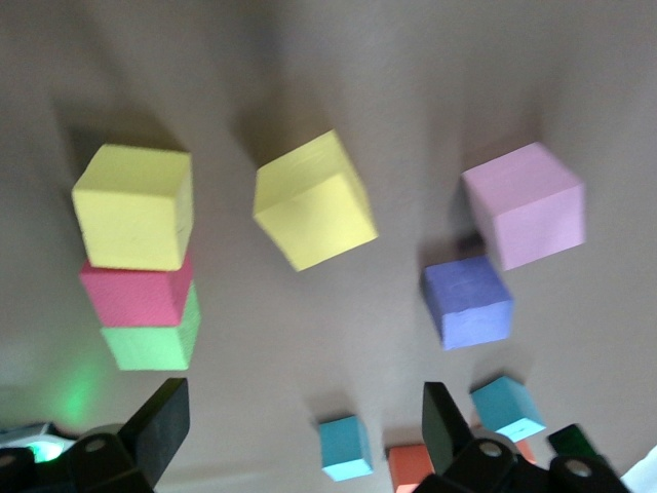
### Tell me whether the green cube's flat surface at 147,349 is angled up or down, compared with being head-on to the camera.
Down.

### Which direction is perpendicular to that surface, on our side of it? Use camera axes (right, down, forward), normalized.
(0.08, 0.63, -0.77)

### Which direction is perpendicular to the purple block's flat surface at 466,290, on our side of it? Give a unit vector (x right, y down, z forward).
(-0.20, -0.71, -0.67)

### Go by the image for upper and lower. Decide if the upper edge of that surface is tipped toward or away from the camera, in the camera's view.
Away.

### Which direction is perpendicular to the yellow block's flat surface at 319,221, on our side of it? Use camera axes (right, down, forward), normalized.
(0.08, 0.64, -0.77)

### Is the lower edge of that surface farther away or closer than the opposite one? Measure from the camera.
Farther away.

